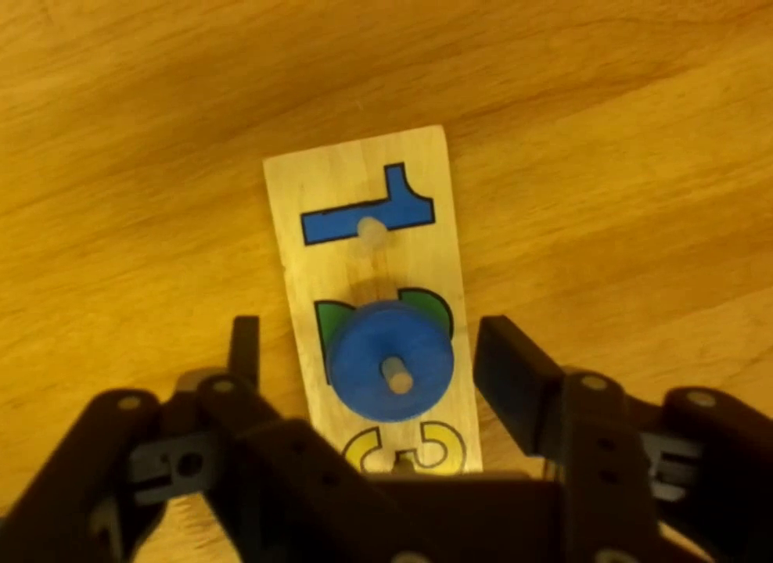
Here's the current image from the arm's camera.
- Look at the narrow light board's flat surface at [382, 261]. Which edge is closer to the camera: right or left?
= the left edge
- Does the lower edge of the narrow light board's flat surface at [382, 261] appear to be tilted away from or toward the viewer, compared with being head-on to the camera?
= away from the viewer
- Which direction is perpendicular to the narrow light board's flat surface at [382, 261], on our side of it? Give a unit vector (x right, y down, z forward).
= (0.17, 0.23, -0.96)
